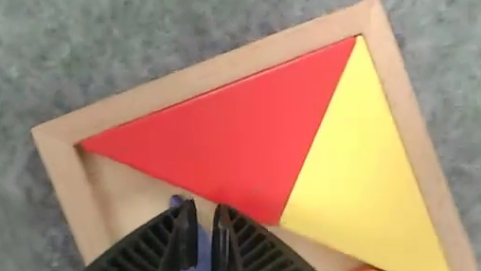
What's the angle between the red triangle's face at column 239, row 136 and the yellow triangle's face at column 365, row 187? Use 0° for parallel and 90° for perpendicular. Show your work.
Normal (right, down, forward): x=0.12, y=-0.01, z=-0.99
Other normal: x=0.13, y=-0.01, z=-0.99
Result: 1 deg
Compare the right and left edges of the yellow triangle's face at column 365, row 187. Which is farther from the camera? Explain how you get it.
Normal (right, down, forward): x=0.13, y=-0.01, z=-0.99
Result: The right edge
